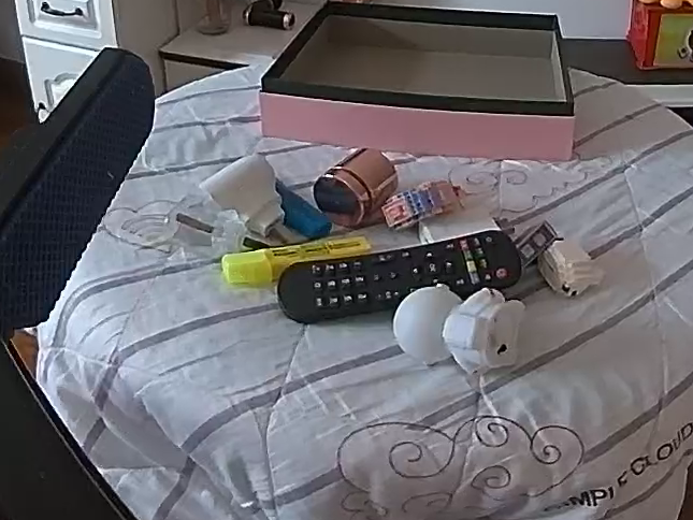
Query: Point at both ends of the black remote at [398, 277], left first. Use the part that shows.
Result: [278, 297] and [517, 247]
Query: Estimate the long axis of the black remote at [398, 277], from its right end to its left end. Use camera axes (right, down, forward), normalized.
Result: x=-0.98, y=0.20, z=0.05
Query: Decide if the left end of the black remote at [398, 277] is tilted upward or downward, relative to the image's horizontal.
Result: Down
